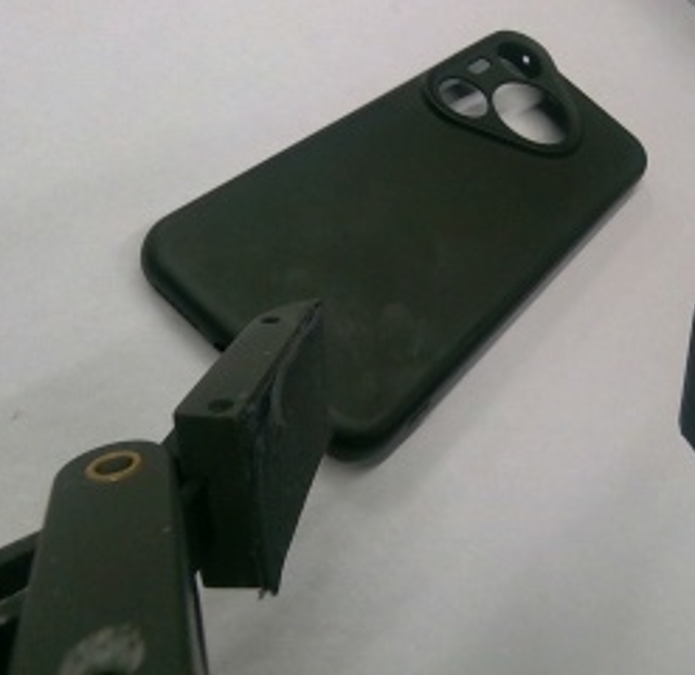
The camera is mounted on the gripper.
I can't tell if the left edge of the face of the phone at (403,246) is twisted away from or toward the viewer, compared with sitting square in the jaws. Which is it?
Toward the viewer.
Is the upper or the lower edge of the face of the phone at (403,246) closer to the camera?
The lower edge.
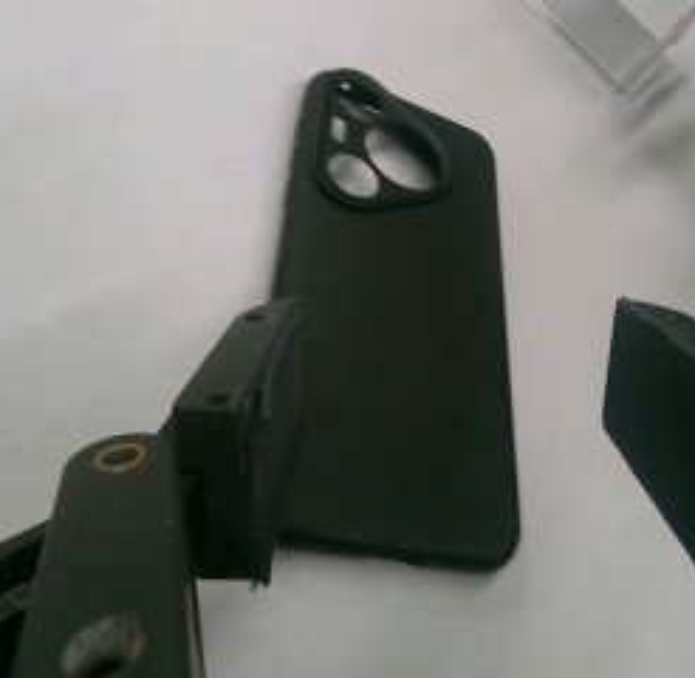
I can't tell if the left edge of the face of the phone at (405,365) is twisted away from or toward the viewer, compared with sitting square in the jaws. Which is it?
Toward the viewer.
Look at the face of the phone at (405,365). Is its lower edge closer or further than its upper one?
Closer.
